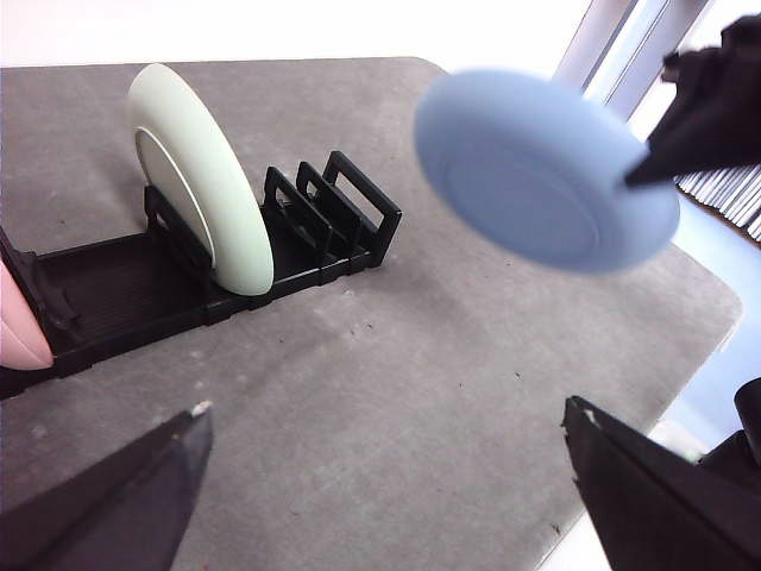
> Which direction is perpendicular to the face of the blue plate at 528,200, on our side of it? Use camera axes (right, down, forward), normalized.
[-0.57, 0.77, -0.28]
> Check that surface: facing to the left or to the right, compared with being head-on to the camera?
Left.
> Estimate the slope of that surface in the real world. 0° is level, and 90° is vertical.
58 degrees.
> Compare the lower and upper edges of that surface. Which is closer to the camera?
Upper.
